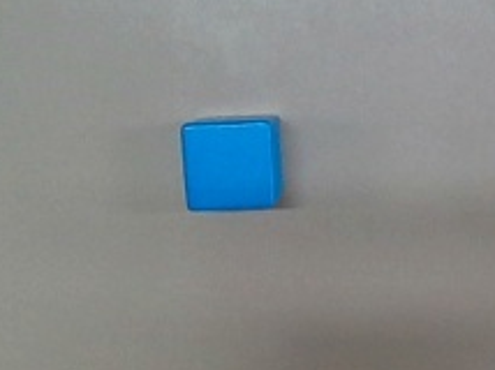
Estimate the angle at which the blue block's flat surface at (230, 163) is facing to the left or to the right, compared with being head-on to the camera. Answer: left by 10°
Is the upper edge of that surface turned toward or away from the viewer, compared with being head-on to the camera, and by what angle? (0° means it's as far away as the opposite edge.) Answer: toward by 6°
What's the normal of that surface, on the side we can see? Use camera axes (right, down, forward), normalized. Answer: [-0.15, 0.12, -0.98]
